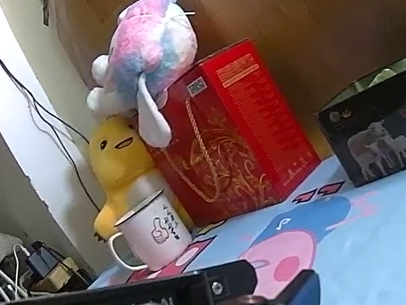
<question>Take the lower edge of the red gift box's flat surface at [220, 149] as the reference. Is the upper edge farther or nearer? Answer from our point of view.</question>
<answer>Nearer</answer>
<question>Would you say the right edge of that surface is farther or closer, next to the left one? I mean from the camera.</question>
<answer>Closer</answer>
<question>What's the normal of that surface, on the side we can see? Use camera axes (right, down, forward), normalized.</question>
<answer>(-0.63, 0.46, -0.63)</answer>
